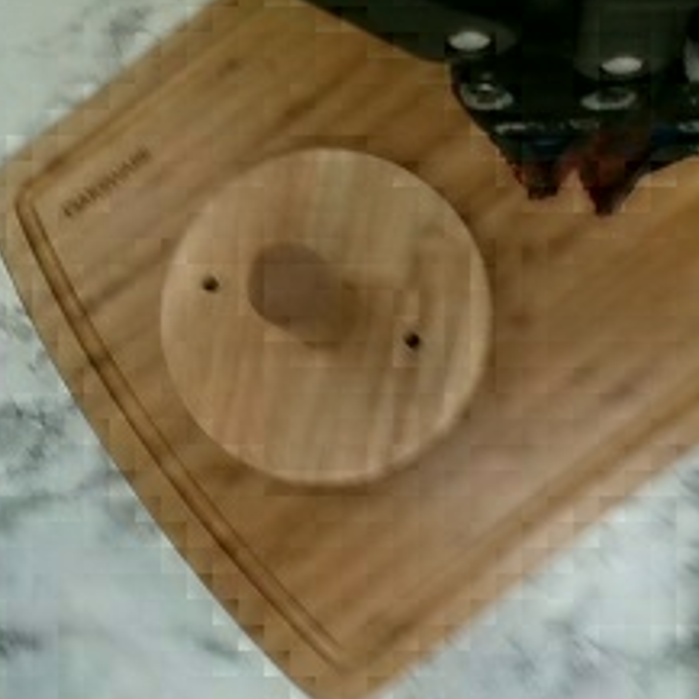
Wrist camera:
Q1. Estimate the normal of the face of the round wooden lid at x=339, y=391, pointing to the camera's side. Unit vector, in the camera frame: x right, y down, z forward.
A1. (-0.17, -0.14, -0.98)

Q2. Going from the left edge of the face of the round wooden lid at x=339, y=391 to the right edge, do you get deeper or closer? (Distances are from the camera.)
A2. closer

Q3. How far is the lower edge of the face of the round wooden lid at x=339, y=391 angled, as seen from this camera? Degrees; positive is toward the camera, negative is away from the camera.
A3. 6

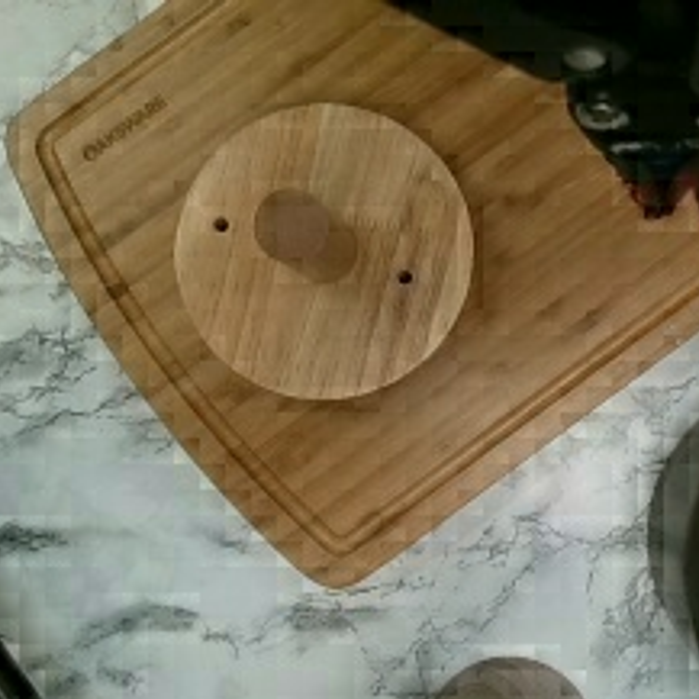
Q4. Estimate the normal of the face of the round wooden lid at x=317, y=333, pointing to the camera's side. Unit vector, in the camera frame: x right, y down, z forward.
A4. (-0.18, -0.06, -0.98)

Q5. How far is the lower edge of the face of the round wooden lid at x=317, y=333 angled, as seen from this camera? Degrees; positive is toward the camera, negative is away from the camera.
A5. 5

